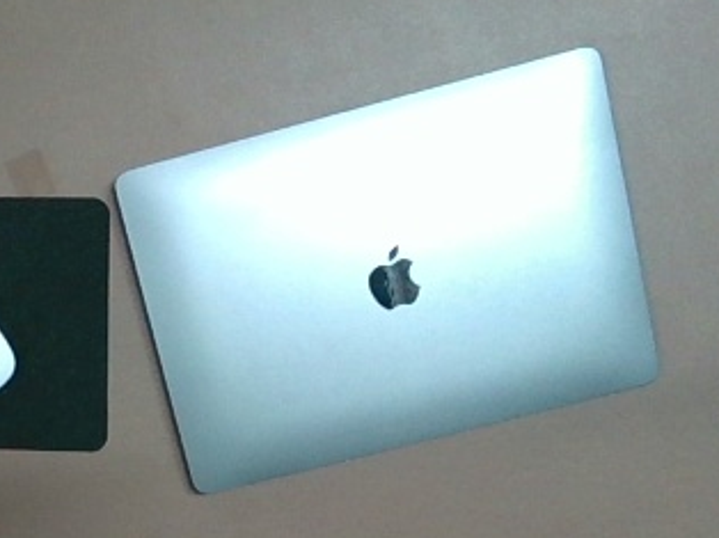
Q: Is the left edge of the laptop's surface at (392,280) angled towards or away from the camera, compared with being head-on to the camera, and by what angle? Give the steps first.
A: Normal (right, down, forward): [0.21, -0.02, -0.98]
Result: Towards by 14°.
